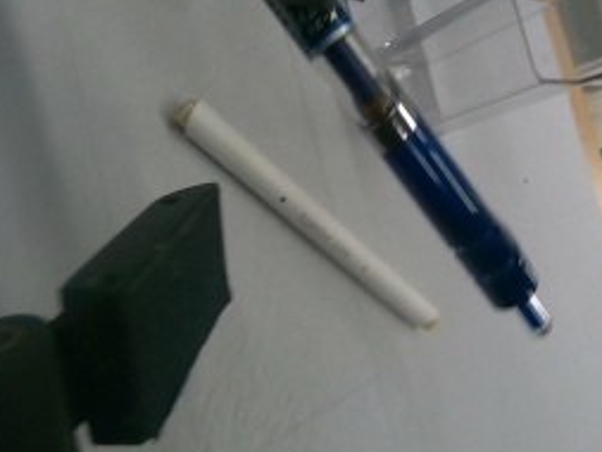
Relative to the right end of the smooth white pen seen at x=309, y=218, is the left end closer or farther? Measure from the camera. Closer
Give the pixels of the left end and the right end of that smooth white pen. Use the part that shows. x=182, y=107 and x=434, y=325
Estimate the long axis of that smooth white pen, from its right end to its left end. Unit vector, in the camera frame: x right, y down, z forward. x=-0.70, y=-0.59, z=-0.41
